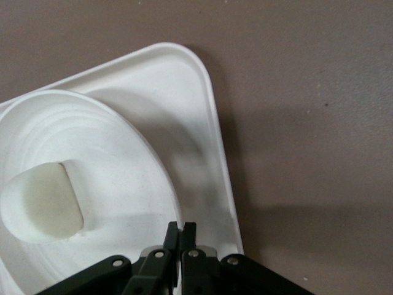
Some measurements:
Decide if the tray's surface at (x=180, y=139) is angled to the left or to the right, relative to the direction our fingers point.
to the left
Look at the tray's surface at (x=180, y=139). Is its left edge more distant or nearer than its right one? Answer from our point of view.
more distant
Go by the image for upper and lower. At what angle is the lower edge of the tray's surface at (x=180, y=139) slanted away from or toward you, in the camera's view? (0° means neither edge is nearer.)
away from me by 5 degrees
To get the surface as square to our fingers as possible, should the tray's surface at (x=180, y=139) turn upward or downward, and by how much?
turn it upward by 1 degree
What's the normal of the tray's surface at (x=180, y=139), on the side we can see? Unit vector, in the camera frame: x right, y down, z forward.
(-0.36, 0.12, -0.93)
